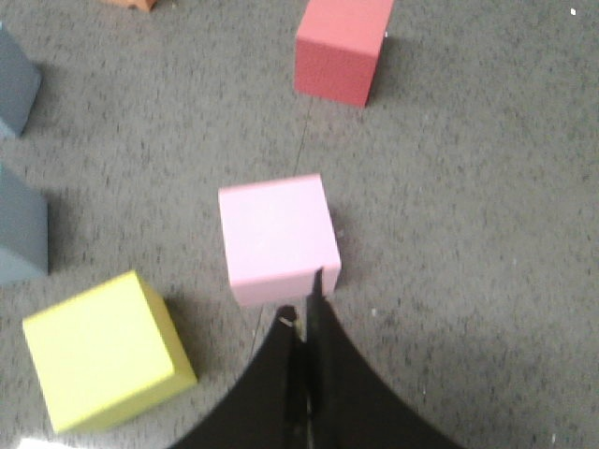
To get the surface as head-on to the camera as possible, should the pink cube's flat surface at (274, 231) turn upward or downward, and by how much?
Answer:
Turn it downward by 23°
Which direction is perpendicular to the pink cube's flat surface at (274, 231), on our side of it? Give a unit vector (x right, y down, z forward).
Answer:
[0.04, -0.40, -0.92]
